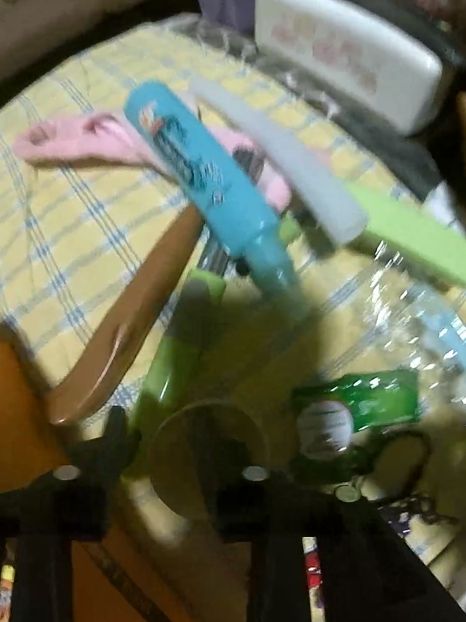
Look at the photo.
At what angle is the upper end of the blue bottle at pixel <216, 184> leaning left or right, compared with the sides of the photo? 37° left
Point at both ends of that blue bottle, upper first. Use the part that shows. <134, 89> and <285, 289>
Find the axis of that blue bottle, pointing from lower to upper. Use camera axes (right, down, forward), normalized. [-0.50, -0.86, 0.04]
